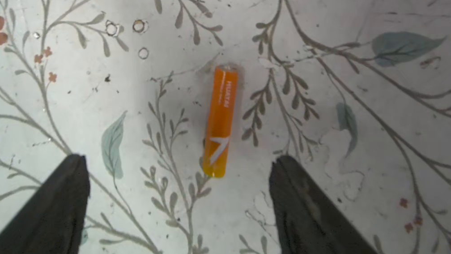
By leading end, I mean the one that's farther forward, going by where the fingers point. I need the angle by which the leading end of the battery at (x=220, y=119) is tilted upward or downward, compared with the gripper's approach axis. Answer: 62° upward
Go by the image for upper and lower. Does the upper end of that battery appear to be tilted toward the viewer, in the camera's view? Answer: yes
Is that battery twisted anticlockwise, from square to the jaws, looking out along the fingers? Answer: no
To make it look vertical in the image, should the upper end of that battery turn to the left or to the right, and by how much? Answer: turn it 7° to the left
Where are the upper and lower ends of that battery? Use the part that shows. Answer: (x=227, y=66) and (x=213, y=177)
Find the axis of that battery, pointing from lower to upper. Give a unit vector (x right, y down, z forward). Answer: (0.16, -0.94, -0.31)
